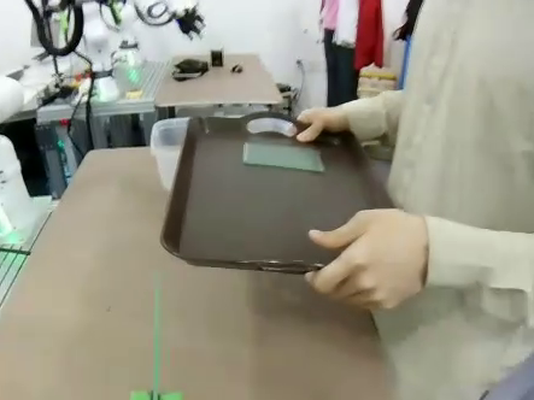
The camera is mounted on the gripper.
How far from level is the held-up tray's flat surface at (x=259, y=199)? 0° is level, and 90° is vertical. 4°
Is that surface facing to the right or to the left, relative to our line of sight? Right
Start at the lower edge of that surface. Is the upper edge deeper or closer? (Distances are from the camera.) Deeper
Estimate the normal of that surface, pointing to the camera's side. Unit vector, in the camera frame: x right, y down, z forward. (0.10, -0.84, -0.52)
